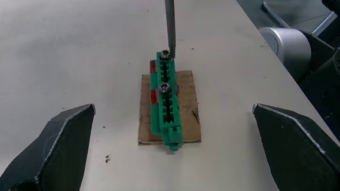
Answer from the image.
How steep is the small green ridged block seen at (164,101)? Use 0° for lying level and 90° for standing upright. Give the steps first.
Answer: Ends: upper (161,50); lower (168,151)
Axis, lower to upper (right, down, forward): [-0.07, -0.87, 0.49]
Up: [-0.06, -0.59, -0.80]
Result: 7 deg
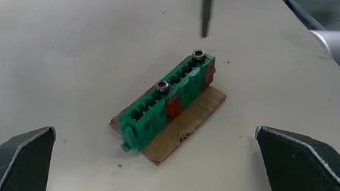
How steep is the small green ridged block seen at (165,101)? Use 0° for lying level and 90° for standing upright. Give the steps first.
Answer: Ends: right (212,55); left (120,145)
Axis, left to right (right, down, forward): [0.62, -0.60, 0.51]
Up: [-0.04, -0.65, -0.76]
Result: 1 deg
